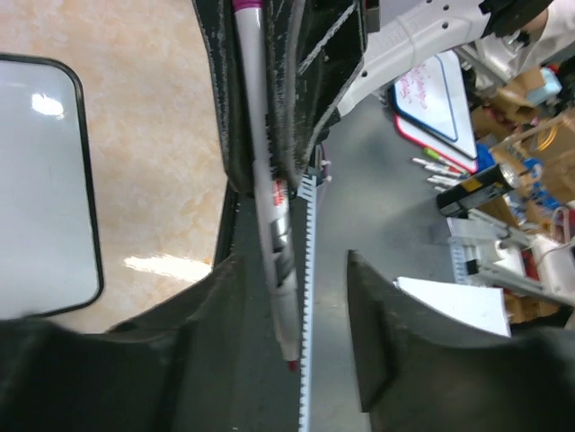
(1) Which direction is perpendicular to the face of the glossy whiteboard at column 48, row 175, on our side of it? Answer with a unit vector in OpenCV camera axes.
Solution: [0.58, 0.26, -0.77]
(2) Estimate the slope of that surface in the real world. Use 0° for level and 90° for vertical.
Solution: 36°
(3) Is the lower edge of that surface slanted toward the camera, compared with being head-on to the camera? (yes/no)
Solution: no
